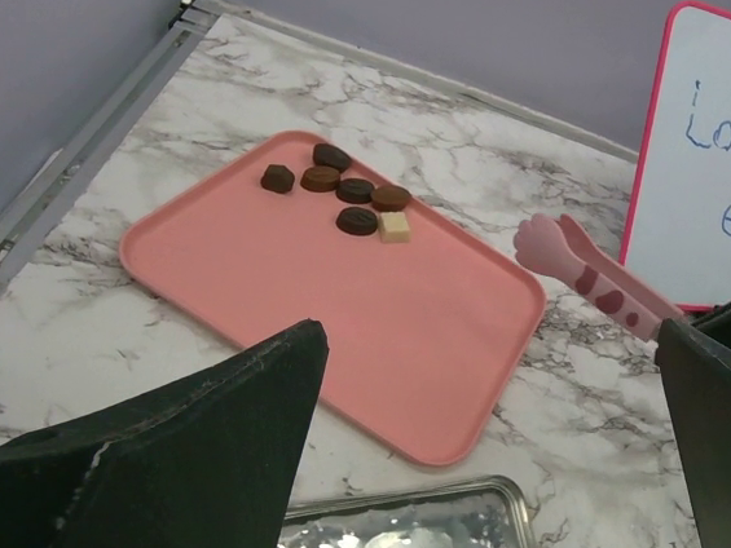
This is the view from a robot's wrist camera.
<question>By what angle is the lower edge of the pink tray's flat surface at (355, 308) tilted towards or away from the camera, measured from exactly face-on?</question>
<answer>32° towards</answer>
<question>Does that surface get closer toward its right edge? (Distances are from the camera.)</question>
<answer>No</answer>
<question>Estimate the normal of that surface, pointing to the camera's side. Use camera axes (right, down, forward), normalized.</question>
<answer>x=0.18, y=-0.57, z=-0.80</answer>
